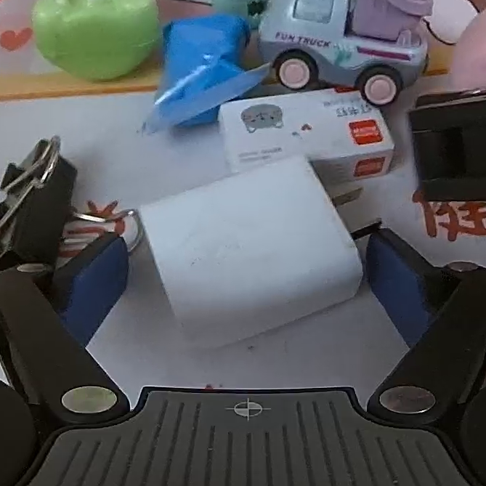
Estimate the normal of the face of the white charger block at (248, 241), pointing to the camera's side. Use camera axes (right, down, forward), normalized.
[-0.02, -0.48, -0.88]
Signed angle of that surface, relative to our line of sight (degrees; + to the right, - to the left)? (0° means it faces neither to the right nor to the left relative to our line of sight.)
-1
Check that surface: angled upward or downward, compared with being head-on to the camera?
Upward.
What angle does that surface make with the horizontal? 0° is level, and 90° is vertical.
1 degree.
